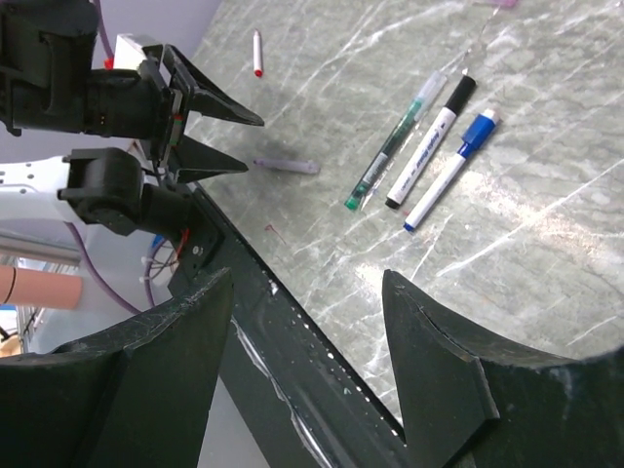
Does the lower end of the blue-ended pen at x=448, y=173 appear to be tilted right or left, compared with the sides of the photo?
left
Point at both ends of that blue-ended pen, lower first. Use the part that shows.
x=406, y=229 and x=495, y=111
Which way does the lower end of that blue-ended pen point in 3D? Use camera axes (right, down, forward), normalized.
x=-0.55, y=0.79, z=0.26
